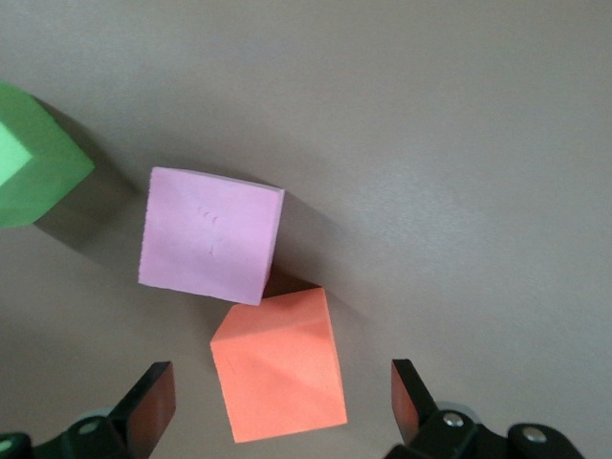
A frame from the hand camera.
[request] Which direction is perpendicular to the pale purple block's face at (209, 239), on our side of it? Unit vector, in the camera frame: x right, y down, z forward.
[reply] (0.01, 0.11, -0.99)
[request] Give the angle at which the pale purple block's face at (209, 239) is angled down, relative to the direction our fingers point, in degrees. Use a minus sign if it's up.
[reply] 0
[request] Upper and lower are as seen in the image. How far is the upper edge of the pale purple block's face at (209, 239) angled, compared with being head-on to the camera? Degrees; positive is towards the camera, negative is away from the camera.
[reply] 8
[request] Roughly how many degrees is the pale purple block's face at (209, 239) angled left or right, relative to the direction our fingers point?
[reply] 0°
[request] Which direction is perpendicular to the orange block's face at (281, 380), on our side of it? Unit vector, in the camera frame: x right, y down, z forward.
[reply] (-0.01, 0.11, -0.99)
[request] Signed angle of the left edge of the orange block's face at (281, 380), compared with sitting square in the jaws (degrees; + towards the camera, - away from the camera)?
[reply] -1
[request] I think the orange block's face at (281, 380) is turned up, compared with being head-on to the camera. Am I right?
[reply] nope
